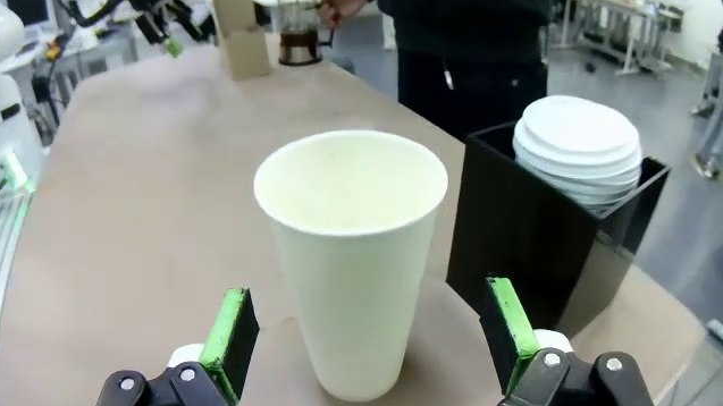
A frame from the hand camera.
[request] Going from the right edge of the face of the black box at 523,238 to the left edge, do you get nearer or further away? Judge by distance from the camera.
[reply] further away
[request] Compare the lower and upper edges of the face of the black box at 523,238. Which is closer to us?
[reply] upper
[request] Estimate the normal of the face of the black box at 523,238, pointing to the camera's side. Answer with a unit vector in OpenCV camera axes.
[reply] [-0.87, 0.31, -0.39]
